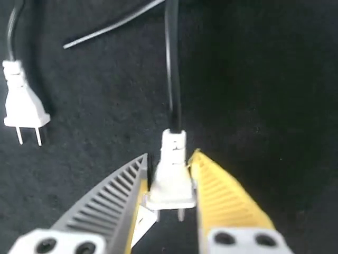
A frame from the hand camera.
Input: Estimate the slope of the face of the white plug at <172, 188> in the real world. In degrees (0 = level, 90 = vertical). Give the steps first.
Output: Normal (right, down, forward): x=0.03, y=-0.01, z=-1.00
Up: x=0.05, y=0.30, z=-0.95
Result: 18°
